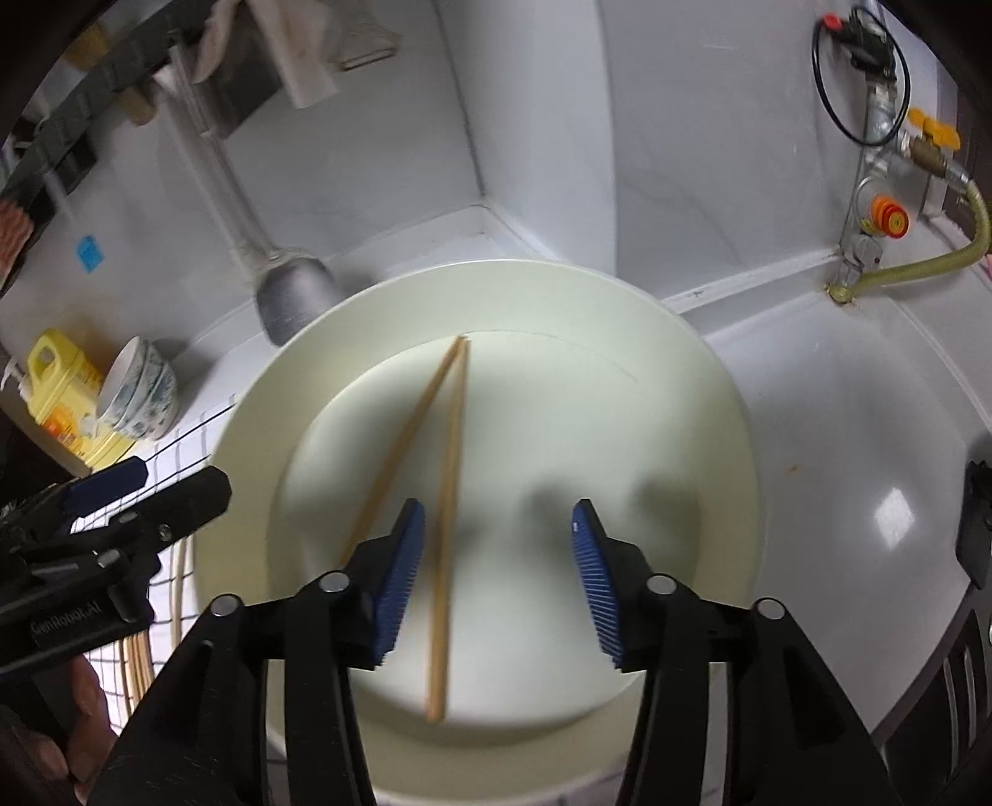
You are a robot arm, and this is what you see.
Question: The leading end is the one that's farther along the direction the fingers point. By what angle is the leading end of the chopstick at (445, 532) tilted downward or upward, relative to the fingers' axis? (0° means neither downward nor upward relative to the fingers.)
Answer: 42 degrees up.

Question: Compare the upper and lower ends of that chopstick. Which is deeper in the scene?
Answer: Upper.

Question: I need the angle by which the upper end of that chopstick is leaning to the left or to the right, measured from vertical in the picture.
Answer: 4 degrees right.

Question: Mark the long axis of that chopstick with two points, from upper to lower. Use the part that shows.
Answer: (463, 340) and (436, 722)

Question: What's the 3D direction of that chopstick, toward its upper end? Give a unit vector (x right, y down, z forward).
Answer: [0.02, -0.80, 0.59]

